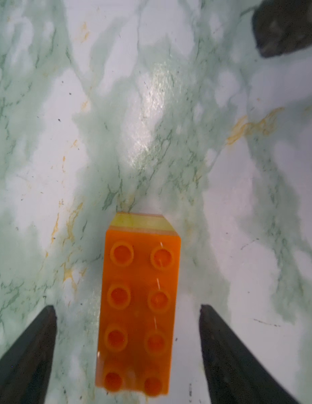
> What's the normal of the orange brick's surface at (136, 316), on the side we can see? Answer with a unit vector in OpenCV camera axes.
(0.14, 0.05, -0.99)
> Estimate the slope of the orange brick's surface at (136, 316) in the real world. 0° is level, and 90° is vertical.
3 degrees.
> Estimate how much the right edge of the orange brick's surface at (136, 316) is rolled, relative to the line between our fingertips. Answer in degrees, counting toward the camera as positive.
0
